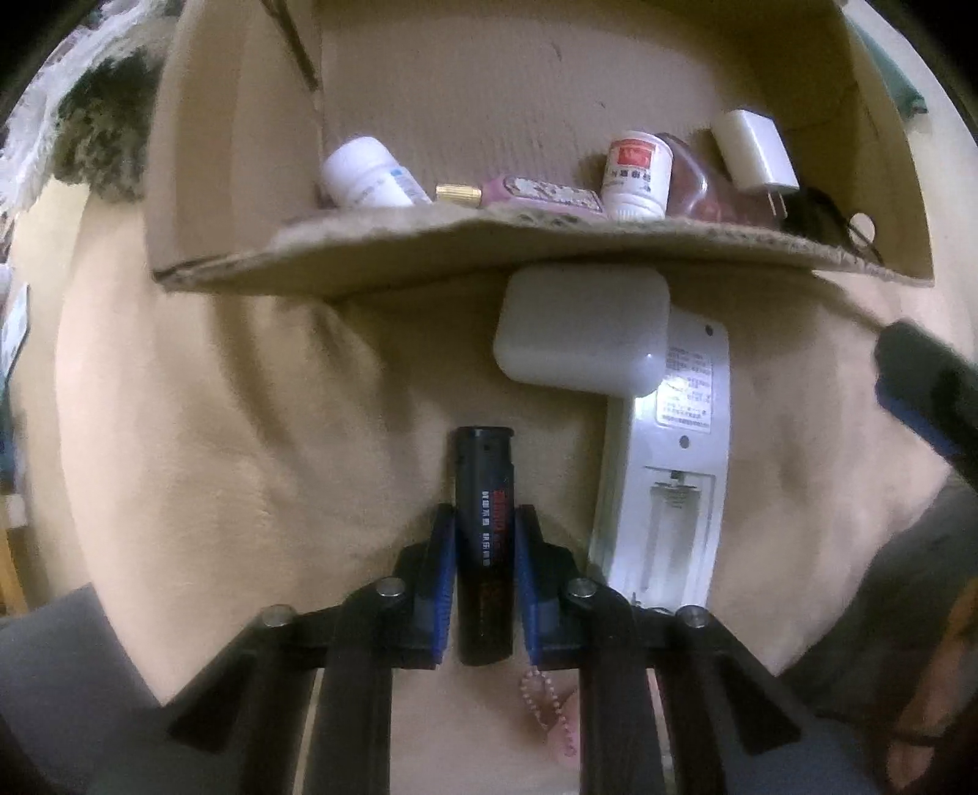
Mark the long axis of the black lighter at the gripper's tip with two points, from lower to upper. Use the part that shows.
483,665 and 487,427
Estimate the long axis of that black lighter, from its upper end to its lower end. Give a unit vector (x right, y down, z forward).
[-0.01, 0.97, -0.23]
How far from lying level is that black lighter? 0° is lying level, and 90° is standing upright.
7 deg.
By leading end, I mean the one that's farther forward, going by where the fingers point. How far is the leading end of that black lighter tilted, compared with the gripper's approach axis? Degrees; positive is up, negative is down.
64
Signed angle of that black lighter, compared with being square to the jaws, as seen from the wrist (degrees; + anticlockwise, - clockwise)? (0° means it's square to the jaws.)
-1
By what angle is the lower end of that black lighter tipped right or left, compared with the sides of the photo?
Left by 1 deg.
